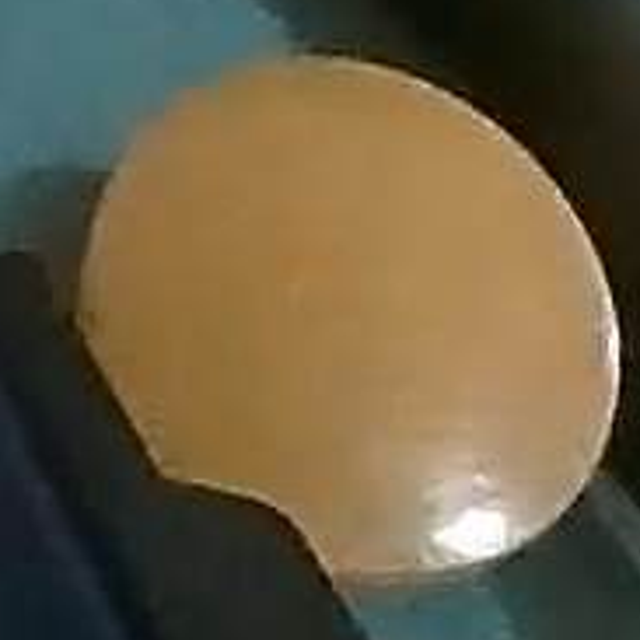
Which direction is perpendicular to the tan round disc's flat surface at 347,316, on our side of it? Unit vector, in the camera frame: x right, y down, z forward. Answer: (0.41, -0.40, -0.82)
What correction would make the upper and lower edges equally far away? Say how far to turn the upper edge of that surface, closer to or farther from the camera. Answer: Turn it 26 deg closer to the camera
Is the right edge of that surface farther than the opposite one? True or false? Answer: True
